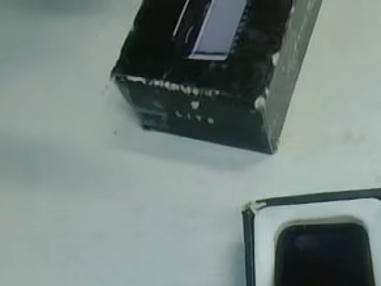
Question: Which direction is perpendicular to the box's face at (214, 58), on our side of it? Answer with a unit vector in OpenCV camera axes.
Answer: x=-0.35, y=-0.55, z=-0.76

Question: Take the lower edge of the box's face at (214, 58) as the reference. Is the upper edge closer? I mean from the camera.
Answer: no

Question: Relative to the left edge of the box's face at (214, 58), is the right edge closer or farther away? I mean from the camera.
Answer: closer

